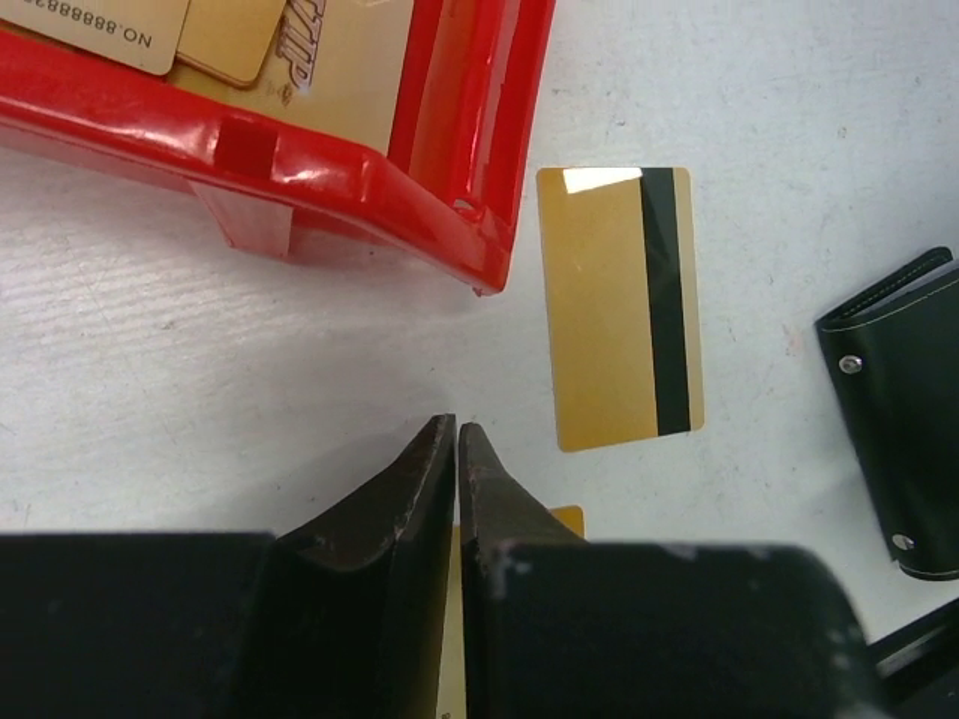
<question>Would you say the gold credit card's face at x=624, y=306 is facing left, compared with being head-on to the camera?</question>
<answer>no</answer>
